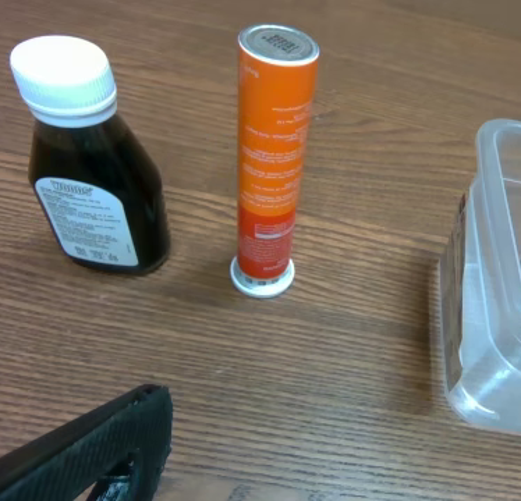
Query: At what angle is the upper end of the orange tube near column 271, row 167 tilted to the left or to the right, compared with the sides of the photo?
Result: 4° to the right.
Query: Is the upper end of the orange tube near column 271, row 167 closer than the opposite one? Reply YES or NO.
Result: YES
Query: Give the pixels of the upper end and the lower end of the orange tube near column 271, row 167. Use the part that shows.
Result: column 281, row 26 and column 262, row 297
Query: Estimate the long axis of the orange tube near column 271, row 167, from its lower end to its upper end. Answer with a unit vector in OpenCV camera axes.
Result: (0.03, -0.63, -0.78)
